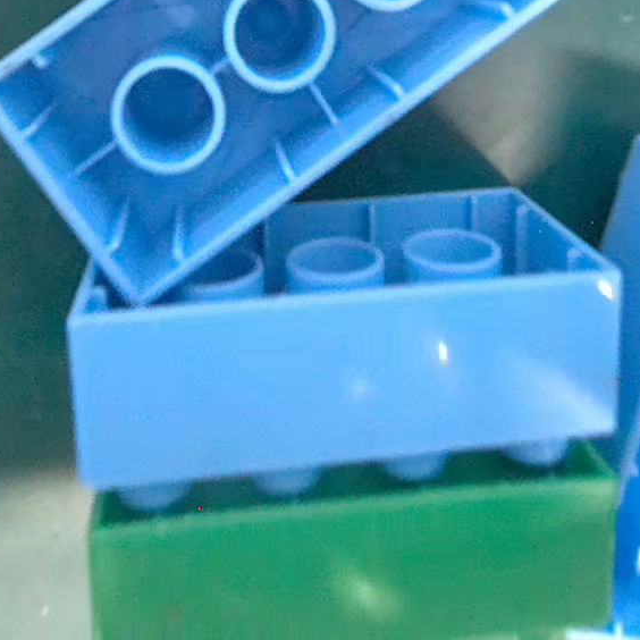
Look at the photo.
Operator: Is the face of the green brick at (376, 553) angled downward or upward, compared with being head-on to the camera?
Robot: down
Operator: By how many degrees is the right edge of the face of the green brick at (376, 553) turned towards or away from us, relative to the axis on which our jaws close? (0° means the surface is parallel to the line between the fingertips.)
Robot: 5° away
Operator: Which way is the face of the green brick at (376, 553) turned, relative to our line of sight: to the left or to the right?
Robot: right
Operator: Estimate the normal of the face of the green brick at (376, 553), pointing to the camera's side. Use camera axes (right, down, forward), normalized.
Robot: (0.12, 0.49, -0.86)
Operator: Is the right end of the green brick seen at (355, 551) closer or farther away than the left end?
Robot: farther away
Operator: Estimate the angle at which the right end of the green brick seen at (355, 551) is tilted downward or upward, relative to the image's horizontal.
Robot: 3° up
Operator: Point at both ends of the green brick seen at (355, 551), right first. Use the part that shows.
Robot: (628, 535) and (86, 567)
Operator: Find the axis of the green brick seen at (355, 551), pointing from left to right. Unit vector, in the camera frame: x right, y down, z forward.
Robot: (0.99, -0.03, 0.11)
